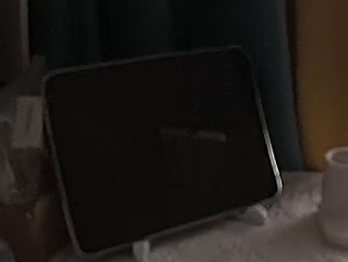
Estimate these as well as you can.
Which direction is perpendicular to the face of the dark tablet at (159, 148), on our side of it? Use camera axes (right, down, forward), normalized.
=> x=0.34, y=-0.18, z=-0.92
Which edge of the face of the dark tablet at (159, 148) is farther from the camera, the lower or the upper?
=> upper
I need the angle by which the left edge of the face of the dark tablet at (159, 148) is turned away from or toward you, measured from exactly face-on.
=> 19 degrees toward
